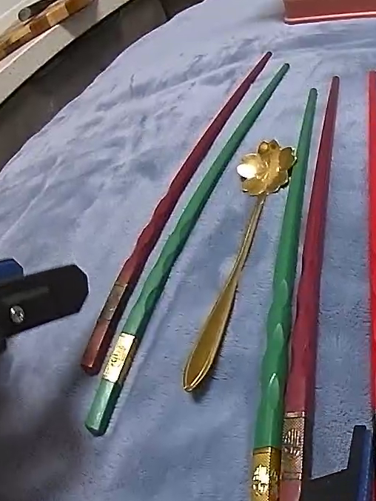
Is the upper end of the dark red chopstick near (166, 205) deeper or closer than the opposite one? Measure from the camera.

Deeper.

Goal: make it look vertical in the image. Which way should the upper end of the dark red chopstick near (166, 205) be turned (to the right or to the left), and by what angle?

Turn it 30 deg to the left.

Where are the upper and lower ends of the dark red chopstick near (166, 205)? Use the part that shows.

(270, 52) and (86, 372)

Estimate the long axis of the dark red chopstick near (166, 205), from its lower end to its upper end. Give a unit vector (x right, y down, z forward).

x=0.37, y=-0.77, z=0.53

